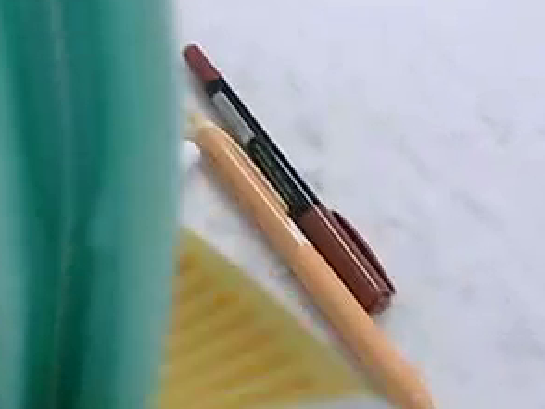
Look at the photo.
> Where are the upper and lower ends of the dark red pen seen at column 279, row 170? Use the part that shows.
column 184, row 48 and column 386, row 307
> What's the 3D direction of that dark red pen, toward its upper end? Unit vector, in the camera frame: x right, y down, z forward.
[-0.51, -0.70, 0.50]
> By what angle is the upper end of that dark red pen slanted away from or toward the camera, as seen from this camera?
32° away
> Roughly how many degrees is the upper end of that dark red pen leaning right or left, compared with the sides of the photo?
38° left
